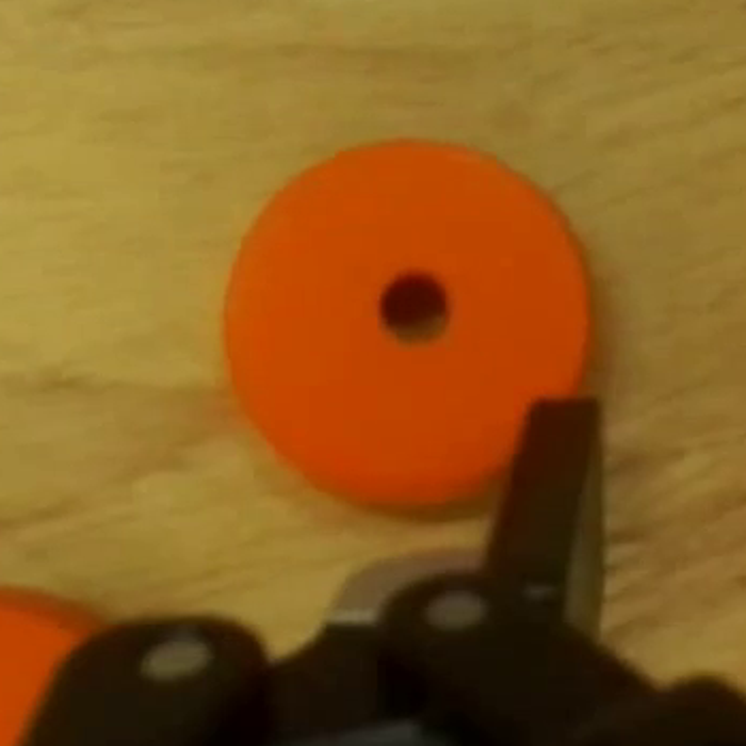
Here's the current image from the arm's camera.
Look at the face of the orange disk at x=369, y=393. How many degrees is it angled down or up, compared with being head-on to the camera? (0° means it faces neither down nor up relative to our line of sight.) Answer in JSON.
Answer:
{"direction": "up", "degrees": 3}
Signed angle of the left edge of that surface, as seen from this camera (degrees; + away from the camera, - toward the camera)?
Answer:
0
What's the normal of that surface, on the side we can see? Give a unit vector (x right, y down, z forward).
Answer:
x=0.00, y=-0.07, z=-1.00
